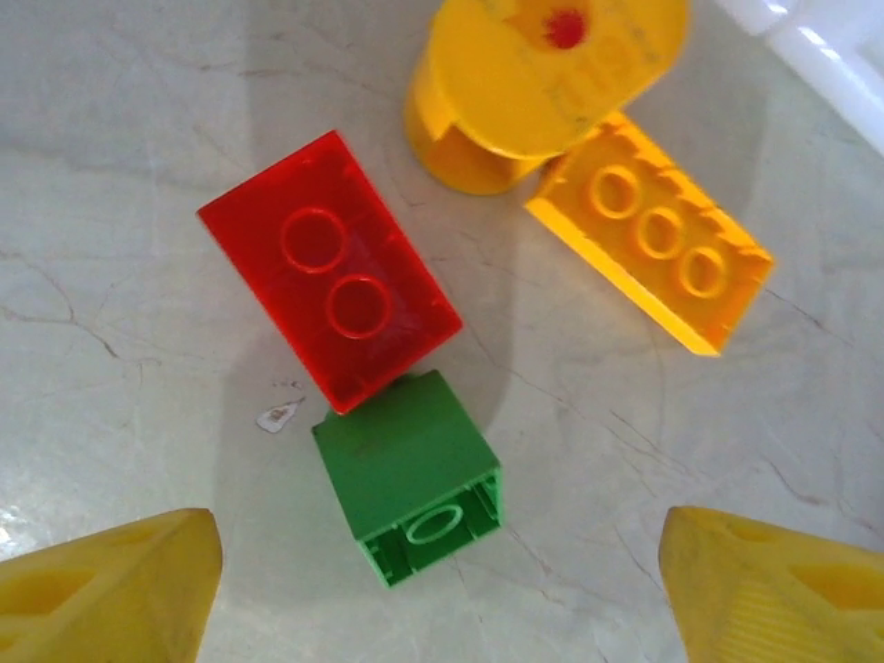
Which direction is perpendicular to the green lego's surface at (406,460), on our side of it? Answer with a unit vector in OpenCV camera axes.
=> [-0.16, -0.63, -0.76]
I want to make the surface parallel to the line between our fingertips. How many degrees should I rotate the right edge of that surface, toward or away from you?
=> turn it away from me by 9°
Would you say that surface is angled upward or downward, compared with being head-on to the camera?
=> upward
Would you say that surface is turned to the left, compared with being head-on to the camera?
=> yes
